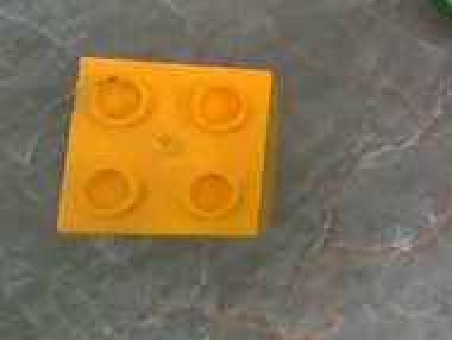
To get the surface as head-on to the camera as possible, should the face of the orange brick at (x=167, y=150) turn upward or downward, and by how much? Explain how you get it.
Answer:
Normal (right, down, forward): (-0.11, -0.01, -0.99)
Result: Turn it downward by 1 degree.
